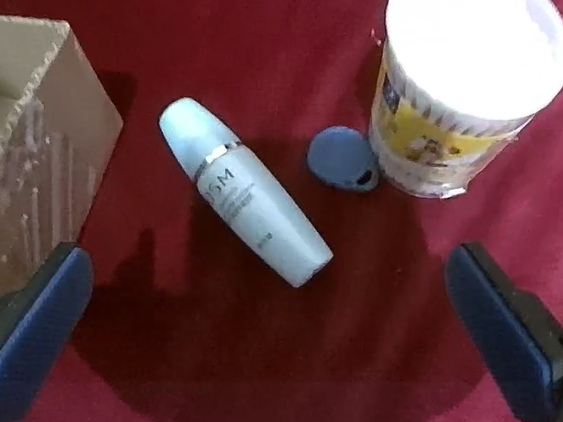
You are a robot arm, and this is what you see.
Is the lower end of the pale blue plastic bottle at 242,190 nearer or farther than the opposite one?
Nearer.
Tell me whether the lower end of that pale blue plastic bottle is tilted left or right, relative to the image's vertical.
Right.
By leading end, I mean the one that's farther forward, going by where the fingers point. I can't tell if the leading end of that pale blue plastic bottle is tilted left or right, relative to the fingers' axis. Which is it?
Left.
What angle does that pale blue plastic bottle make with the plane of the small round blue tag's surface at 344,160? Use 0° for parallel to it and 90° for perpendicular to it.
5 degrees.
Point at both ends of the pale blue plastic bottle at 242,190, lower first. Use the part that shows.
314,275 and 171,102
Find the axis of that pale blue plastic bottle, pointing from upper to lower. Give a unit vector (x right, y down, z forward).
x=0.63, y=0.74, z=-0.22
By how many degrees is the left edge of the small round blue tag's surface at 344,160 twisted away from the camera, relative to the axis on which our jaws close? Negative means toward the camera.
6
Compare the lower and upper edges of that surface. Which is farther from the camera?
The upper edge.
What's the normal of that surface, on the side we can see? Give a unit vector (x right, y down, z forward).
x=-0.08, y=-0.33, z=-0.94
